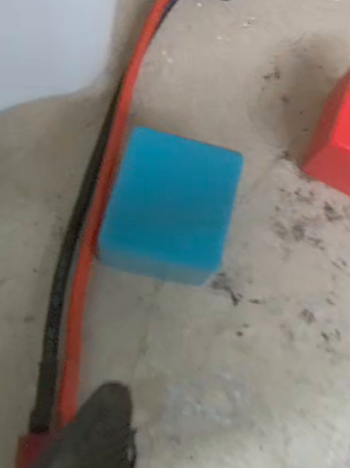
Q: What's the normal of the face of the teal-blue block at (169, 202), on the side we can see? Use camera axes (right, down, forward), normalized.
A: x=0.09, y=-0.17, z=-0.98
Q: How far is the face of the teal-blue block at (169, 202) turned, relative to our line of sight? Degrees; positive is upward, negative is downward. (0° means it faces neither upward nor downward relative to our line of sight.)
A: 12
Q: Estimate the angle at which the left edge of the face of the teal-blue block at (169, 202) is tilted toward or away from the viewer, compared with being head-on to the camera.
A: 5 deg toward the viewer.
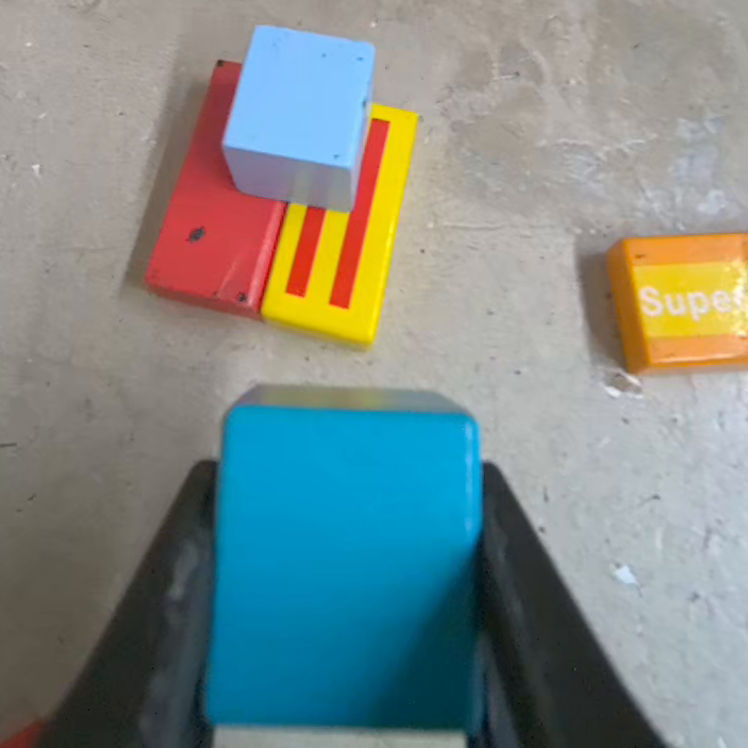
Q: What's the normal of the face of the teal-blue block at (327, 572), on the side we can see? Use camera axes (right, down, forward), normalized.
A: x=0.05, y=0.13, z=-0.99
